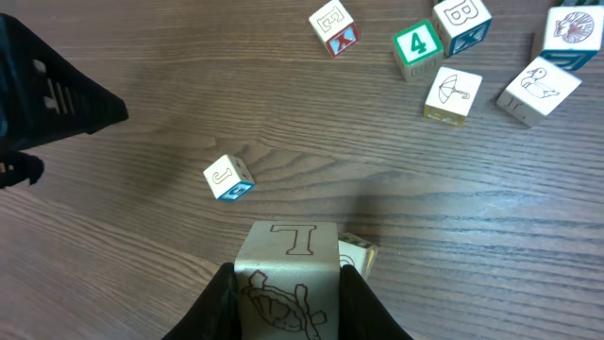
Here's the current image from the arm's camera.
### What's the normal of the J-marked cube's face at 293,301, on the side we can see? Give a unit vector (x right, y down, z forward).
[-0.05, 0.19, -0.98]

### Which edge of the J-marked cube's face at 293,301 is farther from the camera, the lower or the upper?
lower

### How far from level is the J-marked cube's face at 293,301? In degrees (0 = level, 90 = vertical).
26 deg

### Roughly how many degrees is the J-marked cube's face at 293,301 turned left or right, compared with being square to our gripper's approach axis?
3 deg left

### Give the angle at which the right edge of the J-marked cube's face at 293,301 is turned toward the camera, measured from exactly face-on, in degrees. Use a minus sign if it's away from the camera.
5

